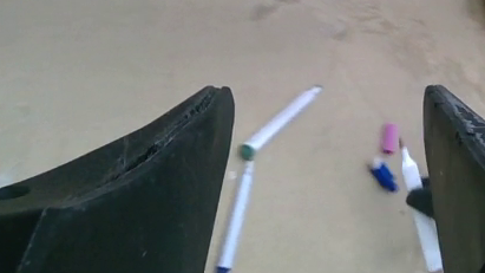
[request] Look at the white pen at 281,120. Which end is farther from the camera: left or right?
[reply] The right end
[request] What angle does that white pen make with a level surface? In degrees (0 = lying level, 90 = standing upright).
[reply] 2°
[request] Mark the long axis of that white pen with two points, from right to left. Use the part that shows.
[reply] 320,85 and 240,156
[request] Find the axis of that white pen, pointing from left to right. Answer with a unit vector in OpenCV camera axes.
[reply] [0.64, -0.52, 0.57]
